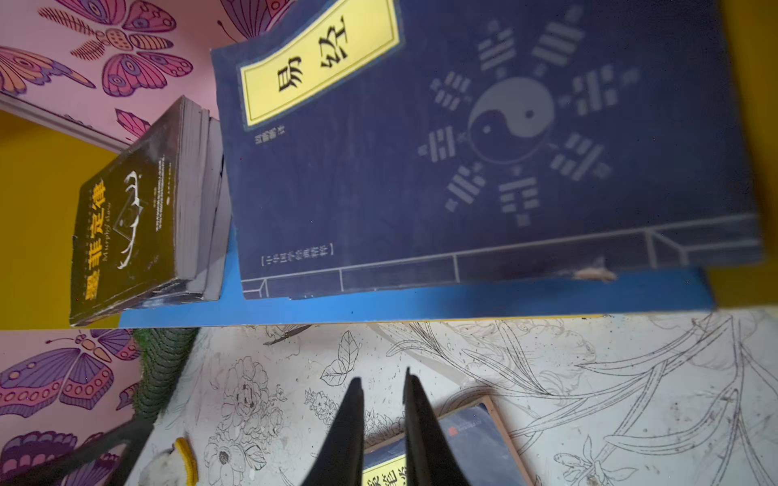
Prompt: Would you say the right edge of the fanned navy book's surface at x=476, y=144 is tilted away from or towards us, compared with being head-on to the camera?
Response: Towards

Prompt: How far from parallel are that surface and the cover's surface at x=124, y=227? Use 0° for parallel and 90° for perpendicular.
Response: 9°

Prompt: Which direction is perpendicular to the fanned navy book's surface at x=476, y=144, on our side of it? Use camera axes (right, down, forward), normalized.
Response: [-0.48, 0.03, -0.88]

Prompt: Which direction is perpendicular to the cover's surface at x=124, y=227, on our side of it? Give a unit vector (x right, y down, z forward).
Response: [-0.46, -0.13, -0.88]

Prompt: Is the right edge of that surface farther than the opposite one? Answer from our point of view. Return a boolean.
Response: False

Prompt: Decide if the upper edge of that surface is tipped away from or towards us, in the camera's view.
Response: Away

